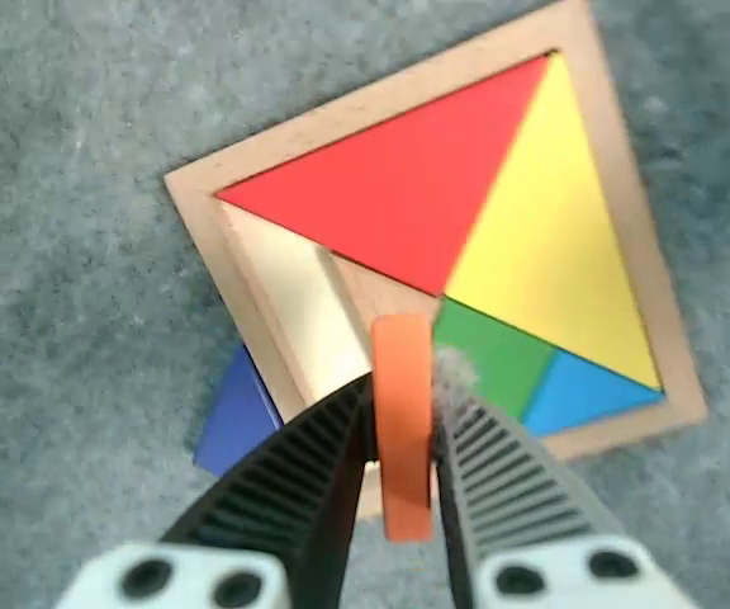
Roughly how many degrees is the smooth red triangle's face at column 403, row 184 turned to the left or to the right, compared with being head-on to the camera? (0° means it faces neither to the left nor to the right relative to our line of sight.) to the left by 4 deg
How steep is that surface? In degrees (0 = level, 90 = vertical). 1 deg
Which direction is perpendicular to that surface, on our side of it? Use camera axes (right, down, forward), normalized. x=-0.14, y=0.25, z=-0.96
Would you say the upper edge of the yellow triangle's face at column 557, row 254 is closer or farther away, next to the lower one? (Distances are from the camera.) closer
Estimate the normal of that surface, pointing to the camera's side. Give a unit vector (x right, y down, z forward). x=-0.10, y=0.24, z=-0.97
